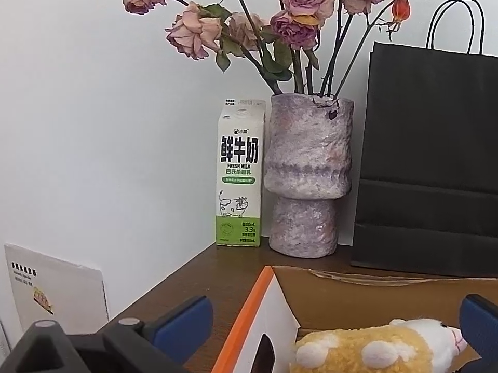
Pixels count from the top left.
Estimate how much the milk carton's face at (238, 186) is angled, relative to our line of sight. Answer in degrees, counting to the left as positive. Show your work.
Normal (right, down, forward): x=-0.10, y=0.14, z=-0.98
Result: 8

